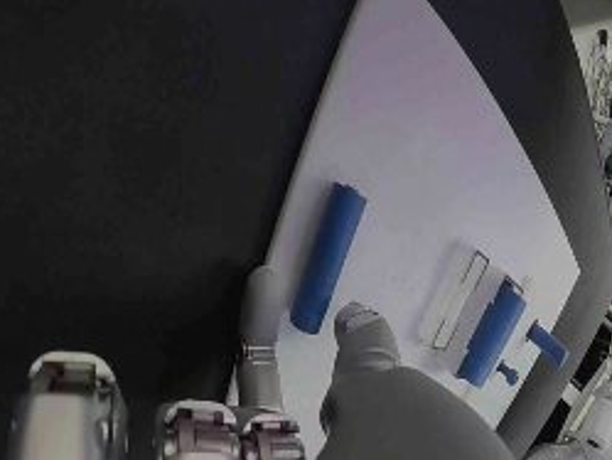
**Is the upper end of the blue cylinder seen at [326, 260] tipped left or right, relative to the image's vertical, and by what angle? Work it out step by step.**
Ends: upper [351, 187]; lower [302, 331]
Result: right by 19 degrees

